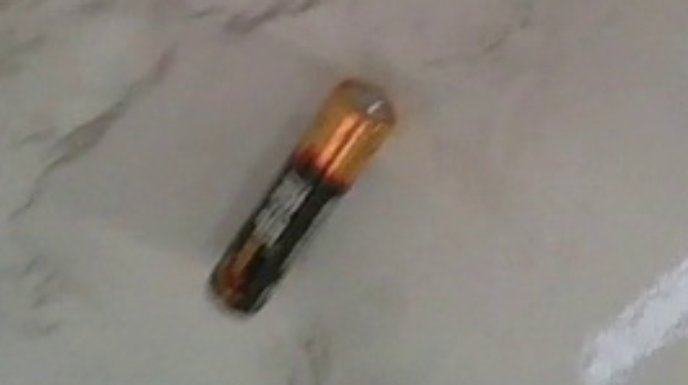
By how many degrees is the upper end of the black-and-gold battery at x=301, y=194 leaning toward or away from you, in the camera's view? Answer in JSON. {"direction": "toward", "degrees": 28}
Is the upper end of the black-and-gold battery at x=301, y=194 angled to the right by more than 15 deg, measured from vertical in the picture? yes
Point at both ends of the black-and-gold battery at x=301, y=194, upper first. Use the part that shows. x=377, y=88 and x=223, y=305
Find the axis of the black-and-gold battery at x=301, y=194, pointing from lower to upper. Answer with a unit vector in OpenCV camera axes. [0.53, -0.73, -0.44]
